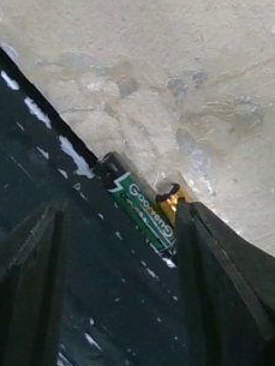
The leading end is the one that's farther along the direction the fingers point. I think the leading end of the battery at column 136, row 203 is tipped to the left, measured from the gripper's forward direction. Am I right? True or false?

true

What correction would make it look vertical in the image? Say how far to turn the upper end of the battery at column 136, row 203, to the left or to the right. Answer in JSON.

{"turn": "right", "degrees": 37}

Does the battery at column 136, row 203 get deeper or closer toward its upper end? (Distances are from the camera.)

closer

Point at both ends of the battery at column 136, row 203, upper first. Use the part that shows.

column 102, row 157 and column 172, row 251

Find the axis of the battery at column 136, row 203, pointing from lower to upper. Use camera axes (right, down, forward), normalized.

[-0.59, -0.79, -0.16]

